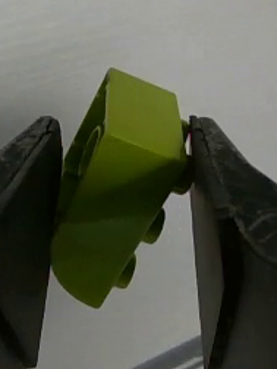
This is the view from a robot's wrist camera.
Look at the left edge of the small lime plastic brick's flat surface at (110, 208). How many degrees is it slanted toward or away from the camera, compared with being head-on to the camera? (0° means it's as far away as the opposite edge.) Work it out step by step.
Normal (right, down, forward): x=-0.01, y=0.57, z=-0.82
Result: 3° away

